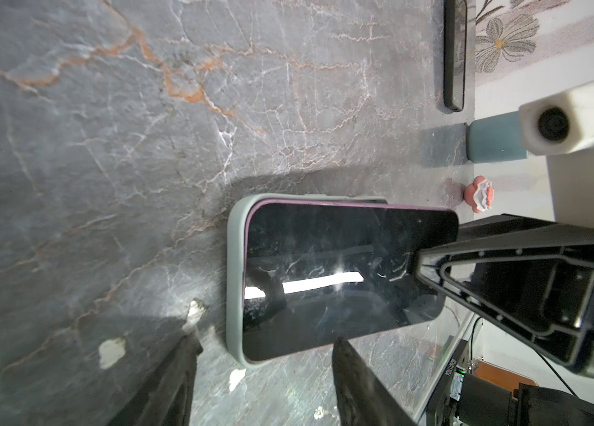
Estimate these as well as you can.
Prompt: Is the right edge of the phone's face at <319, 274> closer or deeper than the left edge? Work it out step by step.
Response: Normal (right, down, forward): [0.55, 0.13, -0.82]
Result: Deeper

